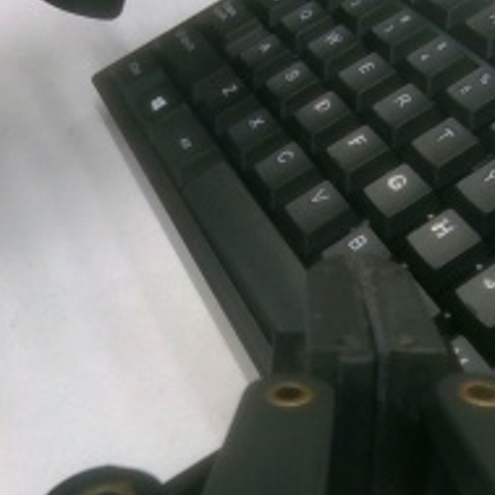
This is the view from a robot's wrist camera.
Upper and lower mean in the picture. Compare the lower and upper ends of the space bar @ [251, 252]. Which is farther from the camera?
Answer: the upper end
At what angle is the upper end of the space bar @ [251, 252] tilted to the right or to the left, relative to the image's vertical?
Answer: to the left by 32 deg
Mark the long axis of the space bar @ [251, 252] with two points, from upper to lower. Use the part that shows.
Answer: [202, 173] and [300, 330]
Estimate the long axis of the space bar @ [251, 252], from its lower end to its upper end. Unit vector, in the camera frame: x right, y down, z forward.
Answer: (-0.42, -0.69, 0.59)
